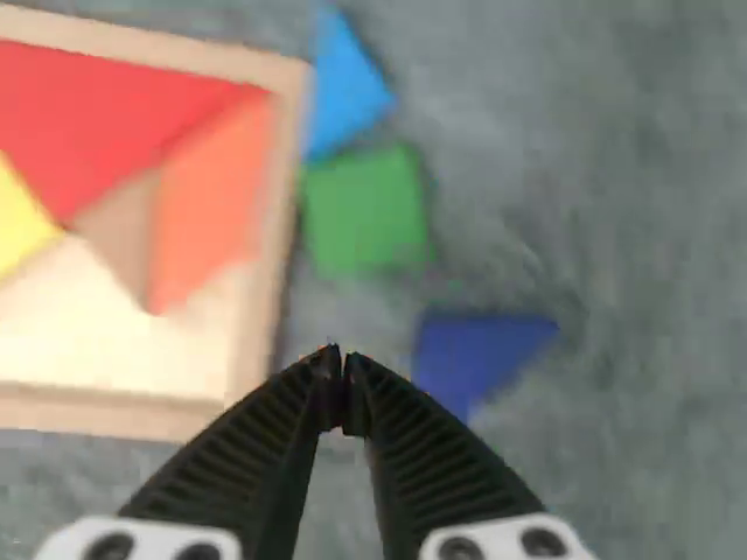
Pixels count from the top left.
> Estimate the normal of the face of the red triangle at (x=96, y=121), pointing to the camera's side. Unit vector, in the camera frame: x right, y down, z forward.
x=0.10, y=0.14, z=-0.99
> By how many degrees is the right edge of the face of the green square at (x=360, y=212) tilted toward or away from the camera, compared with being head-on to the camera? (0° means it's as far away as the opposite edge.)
Away from the camera by 3 degrees.
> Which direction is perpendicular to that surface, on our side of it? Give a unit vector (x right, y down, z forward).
x=0.08, y=0.13, z=-0.99
